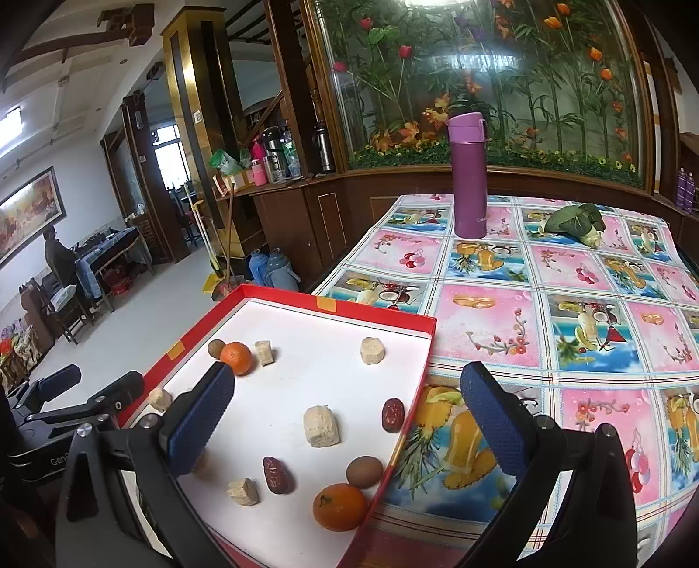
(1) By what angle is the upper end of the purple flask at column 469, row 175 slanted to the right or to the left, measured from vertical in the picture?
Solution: 2° to the left
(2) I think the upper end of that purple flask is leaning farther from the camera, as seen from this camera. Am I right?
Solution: No
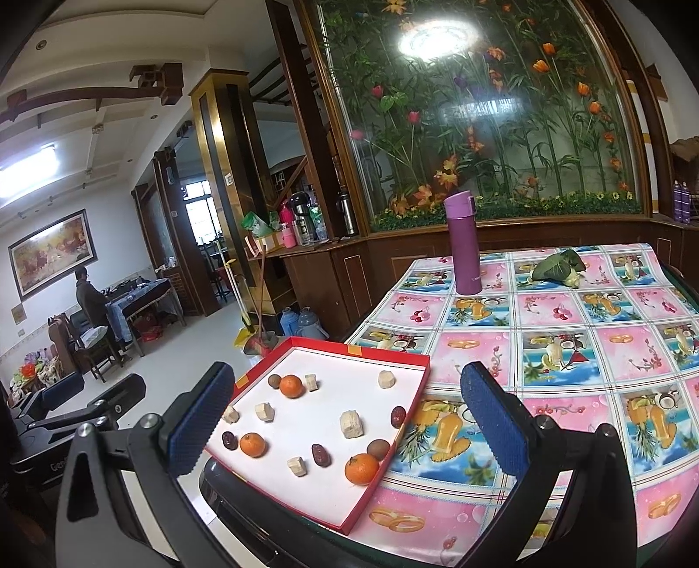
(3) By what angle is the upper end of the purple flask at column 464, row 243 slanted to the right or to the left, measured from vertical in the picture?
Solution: 6° to the left
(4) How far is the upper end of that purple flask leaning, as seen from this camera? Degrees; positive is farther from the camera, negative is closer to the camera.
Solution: -17
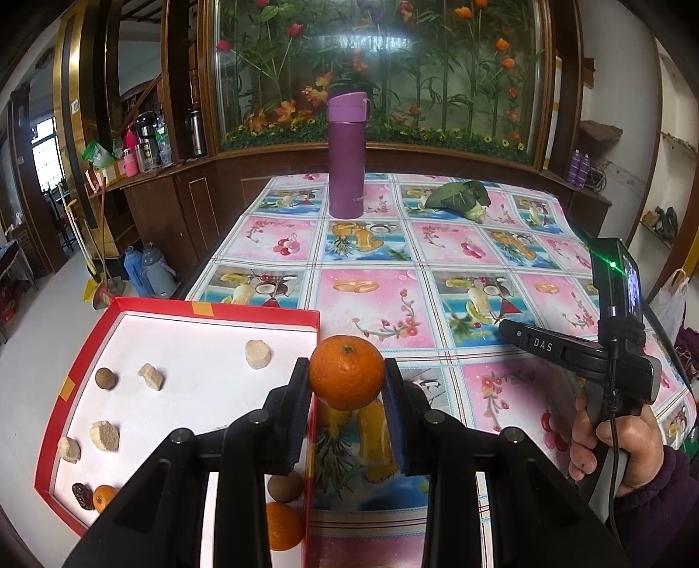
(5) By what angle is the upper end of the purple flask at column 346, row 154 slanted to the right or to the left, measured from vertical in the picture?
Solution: 2° to the right
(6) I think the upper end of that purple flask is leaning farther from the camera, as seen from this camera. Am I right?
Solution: No
